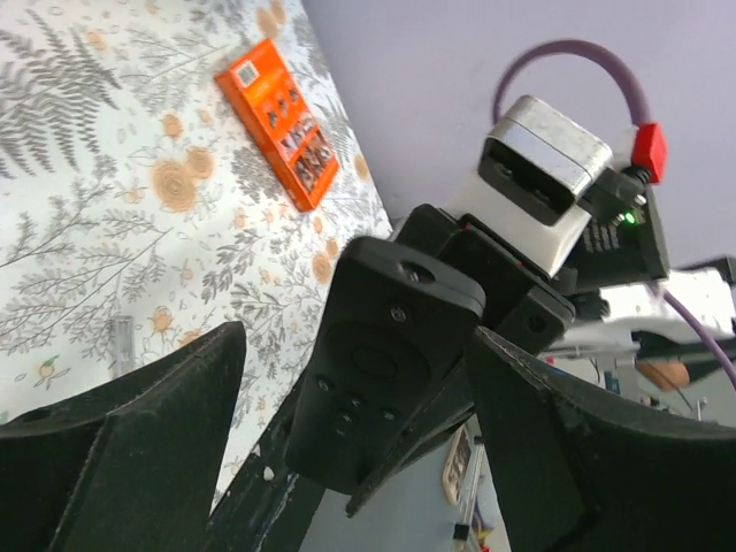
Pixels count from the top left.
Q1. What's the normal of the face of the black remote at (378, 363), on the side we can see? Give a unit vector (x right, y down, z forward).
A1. x=-0.26, y=0.65, z=-0.72

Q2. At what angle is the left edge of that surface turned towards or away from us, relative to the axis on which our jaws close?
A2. Away by 15 degrees.

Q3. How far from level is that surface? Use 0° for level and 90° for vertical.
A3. 89 degrees.

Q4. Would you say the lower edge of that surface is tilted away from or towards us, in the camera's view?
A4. Away.

